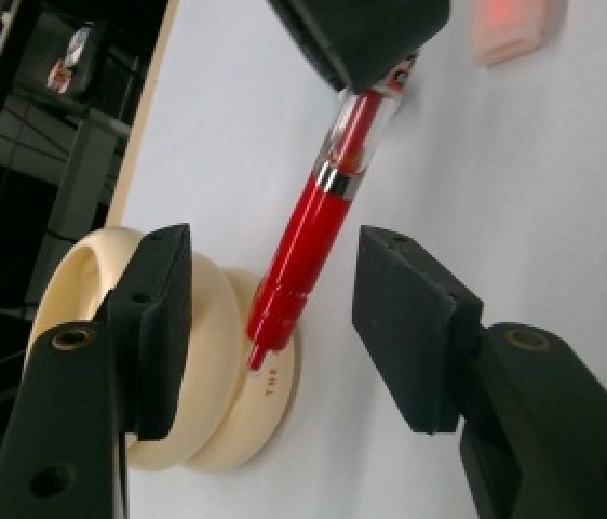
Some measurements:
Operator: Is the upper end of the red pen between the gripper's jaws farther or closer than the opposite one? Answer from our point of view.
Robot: closer
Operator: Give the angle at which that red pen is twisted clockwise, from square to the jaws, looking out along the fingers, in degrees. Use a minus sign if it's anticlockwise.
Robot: 22
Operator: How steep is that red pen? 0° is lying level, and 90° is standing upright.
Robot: 7°
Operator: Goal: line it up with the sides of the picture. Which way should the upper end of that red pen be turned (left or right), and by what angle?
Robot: turn it 24° left
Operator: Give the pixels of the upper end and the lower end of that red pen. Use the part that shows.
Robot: (395, 47) and (249, 369)
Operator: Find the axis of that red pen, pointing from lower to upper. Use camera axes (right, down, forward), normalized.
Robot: x=0.40, y=-0.89, z=-0.22
